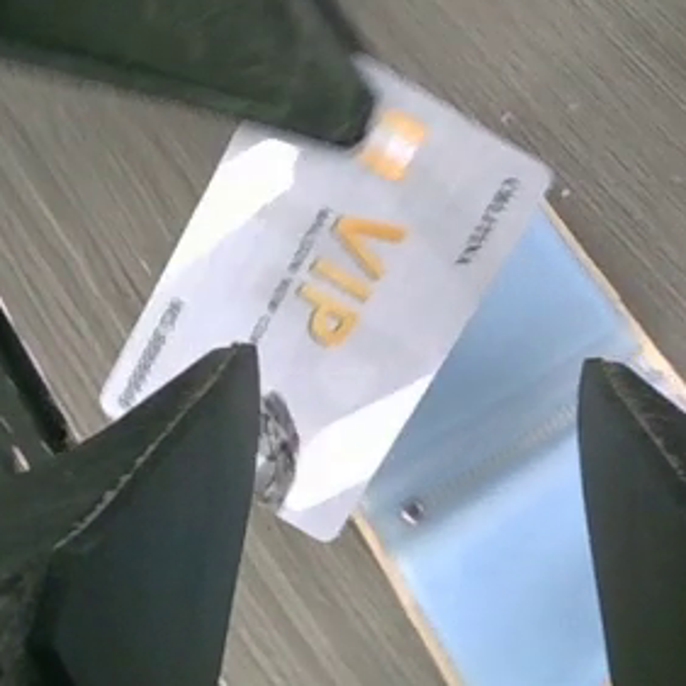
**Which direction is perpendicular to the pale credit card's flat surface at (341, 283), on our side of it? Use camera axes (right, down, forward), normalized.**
x=-0.23, y=0.25, z=-0.94

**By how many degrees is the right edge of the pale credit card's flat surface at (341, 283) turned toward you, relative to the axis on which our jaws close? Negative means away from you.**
9

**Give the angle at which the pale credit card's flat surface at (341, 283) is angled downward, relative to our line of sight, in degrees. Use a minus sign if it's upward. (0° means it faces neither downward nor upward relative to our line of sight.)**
12

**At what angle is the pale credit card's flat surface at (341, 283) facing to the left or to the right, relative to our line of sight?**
Left by 14°

